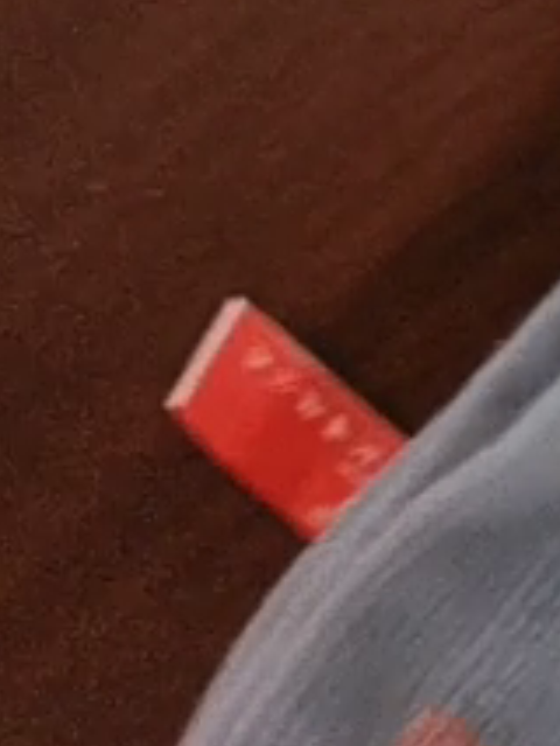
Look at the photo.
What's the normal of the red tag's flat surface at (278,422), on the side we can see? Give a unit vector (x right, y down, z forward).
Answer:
(-0.45, 0.06, -0.89)
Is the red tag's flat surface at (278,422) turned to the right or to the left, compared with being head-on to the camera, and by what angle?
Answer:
left by 27°
